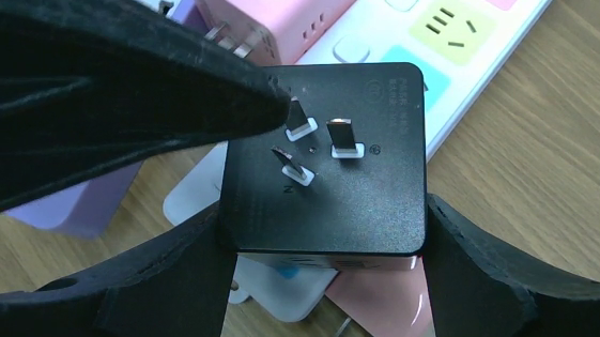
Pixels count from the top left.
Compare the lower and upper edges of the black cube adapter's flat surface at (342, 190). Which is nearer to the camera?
the lower edge
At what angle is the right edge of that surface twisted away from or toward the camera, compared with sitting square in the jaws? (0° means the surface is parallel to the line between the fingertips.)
toward the camera by 5 deg
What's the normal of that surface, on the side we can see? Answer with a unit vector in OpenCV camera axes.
(-0.20, -0.31, -0.93)
